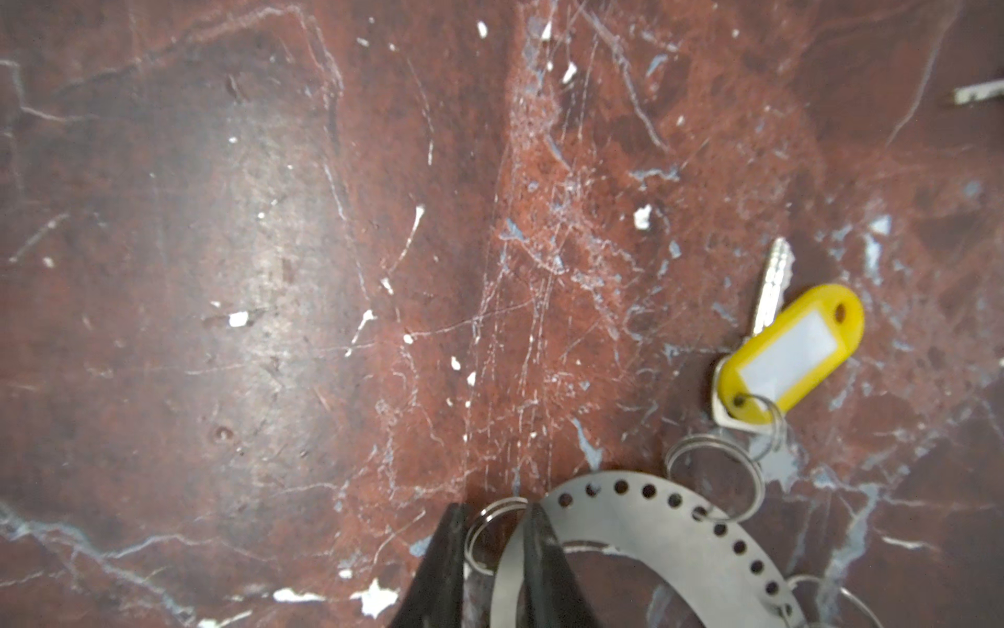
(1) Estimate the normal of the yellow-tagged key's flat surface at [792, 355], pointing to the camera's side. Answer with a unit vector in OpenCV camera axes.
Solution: (0.10, 0.04, -0.99)
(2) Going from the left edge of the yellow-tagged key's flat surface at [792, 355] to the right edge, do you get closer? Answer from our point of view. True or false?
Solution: False
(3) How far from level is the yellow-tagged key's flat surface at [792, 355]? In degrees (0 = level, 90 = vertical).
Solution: 1 degree
